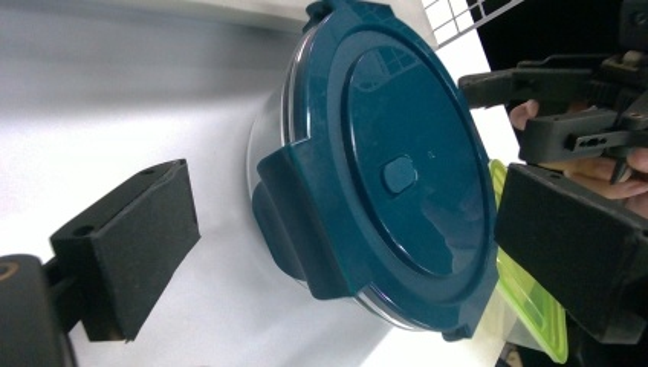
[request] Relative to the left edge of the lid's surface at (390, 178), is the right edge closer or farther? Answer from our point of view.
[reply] farther
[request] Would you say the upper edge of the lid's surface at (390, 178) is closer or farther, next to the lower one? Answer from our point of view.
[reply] farther
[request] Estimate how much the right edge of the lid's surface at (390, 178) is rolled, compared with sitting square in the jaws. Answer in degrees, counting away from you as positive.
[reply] 42
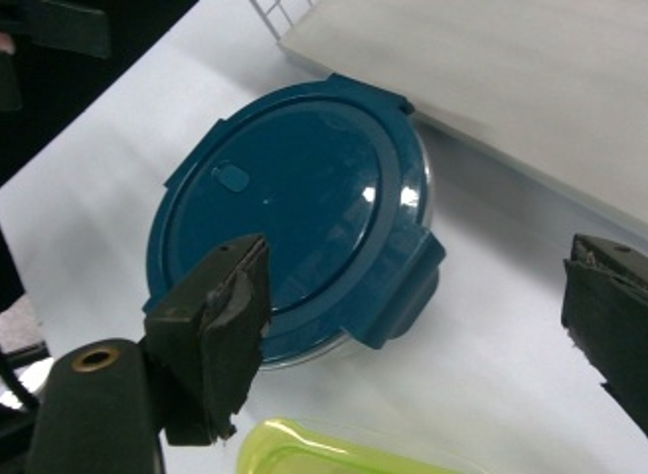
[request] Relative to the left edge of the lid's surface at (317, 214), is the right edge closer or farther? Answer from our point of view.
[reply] closer
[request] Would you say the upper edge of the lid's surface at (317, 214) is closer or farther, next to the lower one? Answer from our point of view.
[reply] farther
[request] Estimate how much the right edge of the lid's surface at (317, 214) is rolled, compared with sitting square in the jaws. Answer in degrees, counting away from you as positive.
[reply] -20
